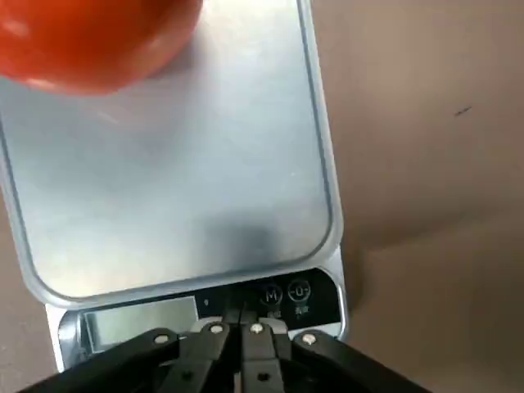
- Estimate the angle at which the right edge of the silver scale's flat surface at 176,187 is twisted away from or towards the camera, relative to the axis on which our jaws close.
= Away by 5°.
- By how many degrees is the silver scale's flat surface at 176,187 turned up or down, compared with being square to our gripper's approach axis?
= Up by 4°.
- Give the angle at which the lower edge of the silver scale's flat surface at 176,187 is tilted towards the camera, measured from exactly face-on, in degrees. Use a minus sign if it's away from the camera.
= -1
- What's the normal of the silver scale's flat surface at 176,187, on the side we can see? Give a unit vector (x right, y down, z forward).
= x=0.06, y=0.04, z=-1.00
